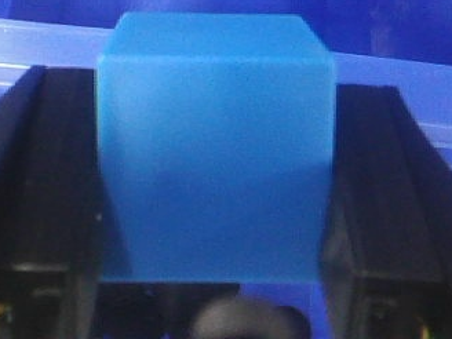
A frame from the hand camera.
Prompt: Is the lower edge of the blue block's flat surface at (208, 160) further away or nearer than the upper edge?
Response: further away

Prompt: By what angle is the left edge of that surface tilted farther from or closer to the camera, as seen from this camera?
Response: closer by 2 degrees

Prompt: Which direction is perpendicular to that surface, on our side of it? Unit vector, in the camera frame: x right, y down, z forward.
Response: x=0.05, y=0.52, z=-0.85

